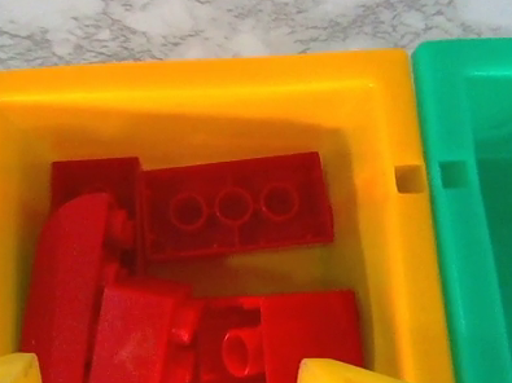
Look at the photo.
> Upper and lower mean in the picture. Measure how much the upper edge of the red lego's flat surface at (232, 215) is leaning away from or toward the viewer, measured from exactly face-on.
1 deg away from the viewer
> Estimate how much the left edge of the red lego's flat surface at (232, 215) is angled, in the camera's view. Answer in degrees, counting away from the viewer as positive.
-1
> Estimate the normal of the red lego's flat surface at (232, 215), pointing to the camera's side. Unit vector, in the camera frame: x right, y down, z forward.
x=0.06, y=-0.06, z=-1.00
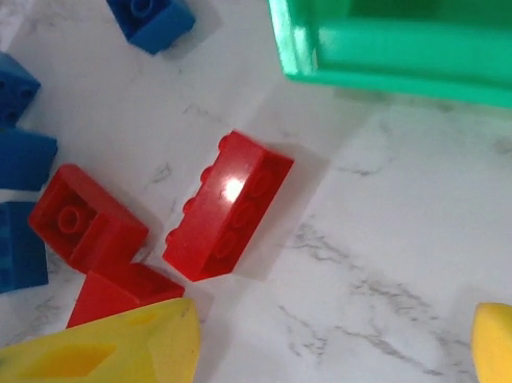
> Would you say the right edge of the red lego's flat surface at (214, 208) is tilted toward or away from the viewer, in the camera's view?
toward the viewer
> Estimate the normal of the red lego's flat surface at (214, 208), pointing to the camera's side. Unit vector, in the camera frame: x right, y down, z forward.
x=-0.44, y=-0.06, z=-0.90
